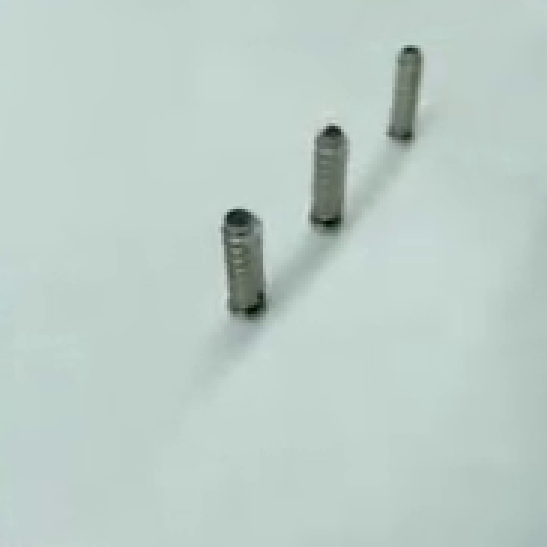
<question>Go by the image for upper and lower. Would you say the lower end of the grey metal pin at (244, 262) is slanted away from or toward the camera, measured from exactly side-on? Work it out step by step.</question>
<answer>Ends: lower (248, 315); upper (240, 210)
Axis, upper to lower (right, down, forward): [0.01, 0.61, 0.79]
Result: Away.</answer>
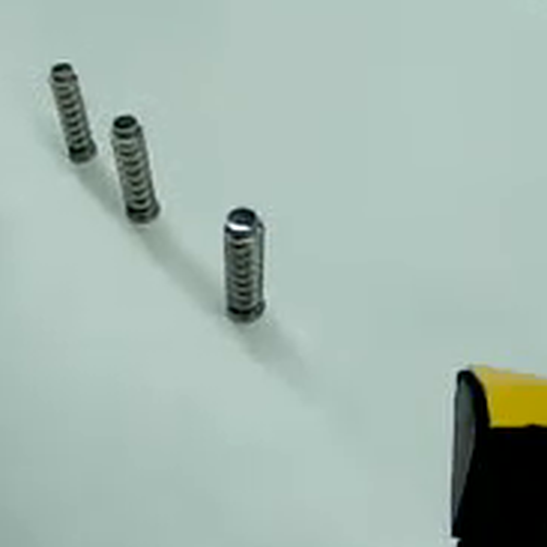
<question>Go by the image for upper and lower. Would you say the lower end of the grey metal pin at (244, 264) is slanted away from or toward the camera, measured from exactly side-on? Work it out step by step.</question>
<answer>Ends: lower (243, 321); upper (244, 207)
Axis, upper to lower (right, down, forward): [-0.03, 0.62, 0.79]
Result: Away.</answer>
